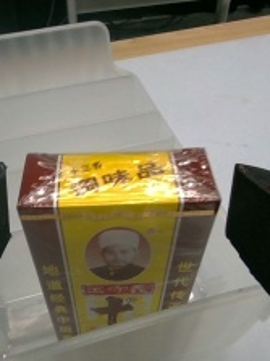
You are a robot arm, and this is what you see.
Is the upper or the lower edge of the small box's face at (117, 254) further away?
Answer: lower
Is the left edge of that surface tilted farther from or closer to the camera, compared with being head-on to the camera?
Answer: closer
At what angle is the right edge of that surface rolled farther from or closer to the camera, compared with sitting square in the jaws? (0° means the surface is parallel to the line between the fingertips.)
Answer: farther by 2 degrees
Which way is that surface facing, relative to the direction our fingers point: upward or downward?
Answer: down
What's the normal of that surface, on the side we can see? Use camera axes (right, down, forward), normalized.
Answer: x=0.13, y=0.67, z=-0.73
